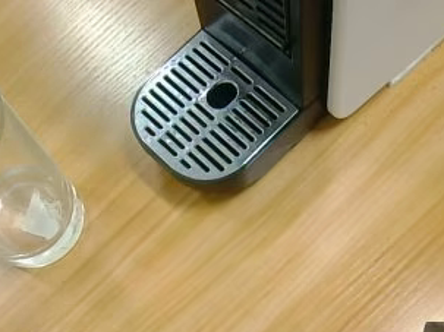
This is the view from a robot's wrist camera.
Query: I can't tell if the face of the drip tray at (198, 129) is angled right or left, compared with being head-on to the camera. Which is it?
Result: Left
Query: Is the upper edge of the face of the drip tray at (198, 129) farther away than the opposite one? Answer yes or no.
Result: Yes
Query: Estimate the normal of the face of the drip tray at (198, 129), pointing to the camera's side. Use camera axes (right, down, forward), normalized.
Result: x=-0.17, y=-0.55, z=-0.82
